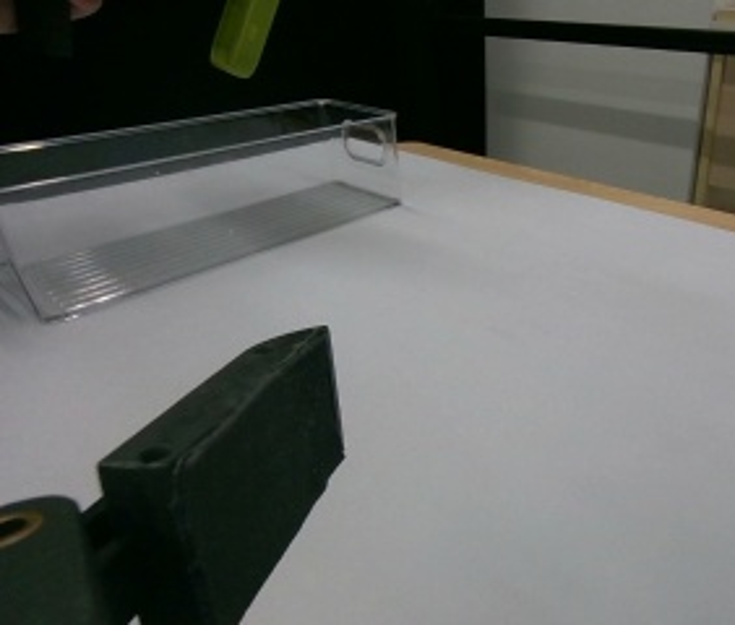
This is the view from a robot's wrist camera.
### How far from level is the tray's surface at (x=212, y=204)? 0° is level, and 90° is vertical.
87 degrees

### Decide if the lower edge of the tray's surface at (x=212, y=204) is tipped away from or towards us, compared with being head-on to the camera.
Away

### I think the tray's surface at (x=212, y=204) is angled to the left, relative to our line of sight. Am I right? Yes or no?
No

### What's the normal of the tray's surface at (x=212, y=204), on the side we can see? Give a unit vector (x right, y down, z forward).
[0.61, 0.35, -0.71]

